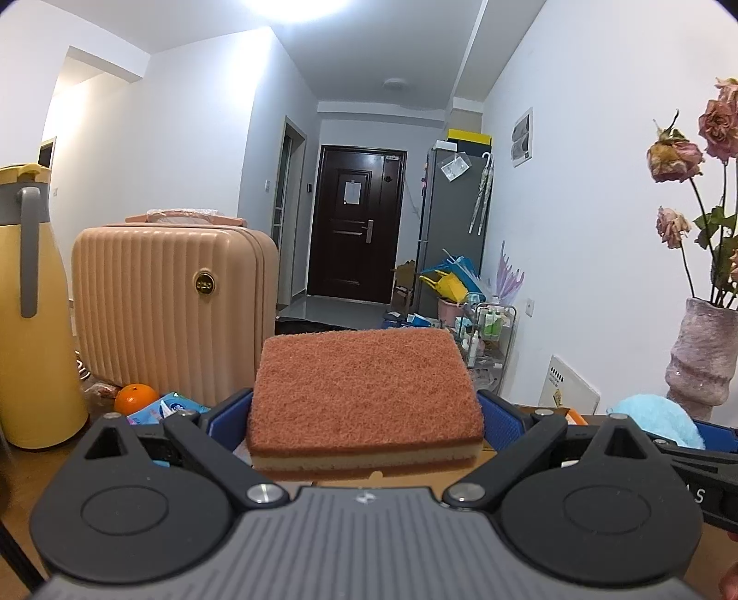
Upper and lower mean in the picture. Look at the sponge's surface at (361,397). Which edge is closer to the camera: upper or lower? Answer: The lower edge
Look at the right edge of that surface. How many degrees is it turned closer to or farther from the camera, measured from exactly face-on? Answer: Farther from the camera by 1°
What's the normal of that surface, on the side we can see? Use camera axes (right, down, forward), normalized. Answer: [0.02, -0.81, -0.59]
